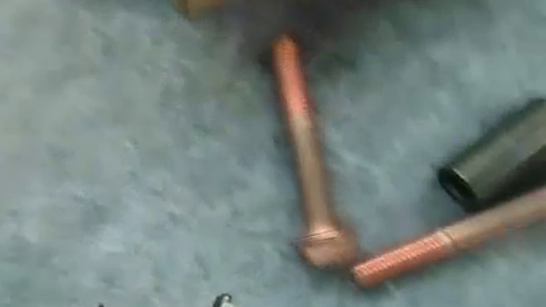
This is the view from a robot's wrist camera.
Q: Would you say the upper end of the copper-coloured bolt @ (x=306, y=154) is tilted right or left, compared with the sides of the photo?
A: Left
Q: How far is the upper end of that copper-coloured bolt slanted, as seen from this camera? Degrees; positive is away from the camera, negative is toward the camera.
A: 10
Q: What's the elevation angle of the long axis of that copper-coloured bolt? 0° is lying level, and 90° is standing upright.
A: 3 deg
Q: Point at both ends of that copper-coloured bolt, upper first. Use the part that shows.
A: (x=280, y=37) and (x=331, y=267)
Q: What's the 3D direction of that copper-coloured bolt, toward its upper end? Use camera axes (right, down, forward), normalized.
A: [-0.22, -0.96, 0.18]
